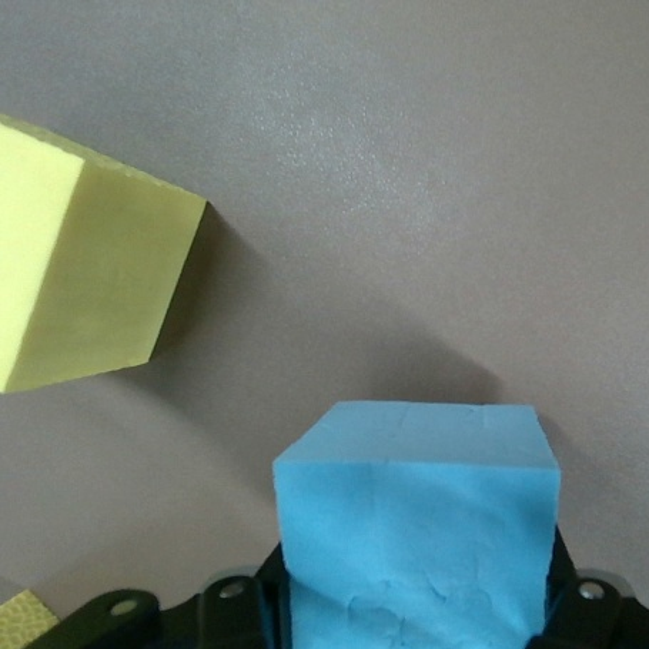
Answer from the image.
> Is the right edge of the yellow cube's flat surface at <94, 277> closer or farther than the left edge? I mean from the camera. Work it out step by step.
Normal (right, down, forward): [0.89, 0.39, -0.25]
Result: Farther
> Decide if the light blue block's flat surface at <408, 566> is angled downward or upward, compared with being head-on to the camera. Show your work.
Normal (right, down, forward): [-0.27, 0.12, -0.96]
Result: Downward
